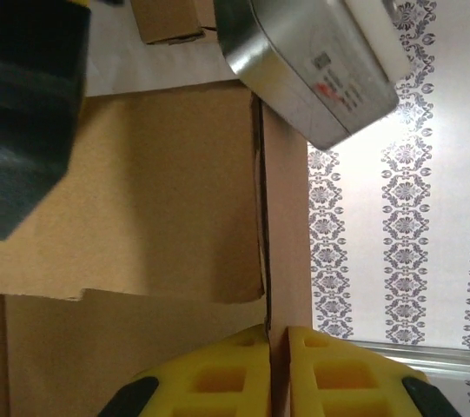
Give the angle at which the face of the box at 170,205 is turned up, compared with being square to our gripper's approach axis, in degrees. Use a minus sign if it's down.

16

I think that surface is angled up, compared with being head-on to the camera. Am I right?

No.

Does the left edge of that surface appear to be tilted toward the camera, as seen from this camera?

No.

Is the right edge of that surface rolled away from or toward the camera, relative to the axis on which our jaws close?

Toward.

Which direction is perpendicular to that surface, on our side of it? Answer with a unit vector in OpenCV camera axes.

x=-0.37, y=0.16, z=-0.92

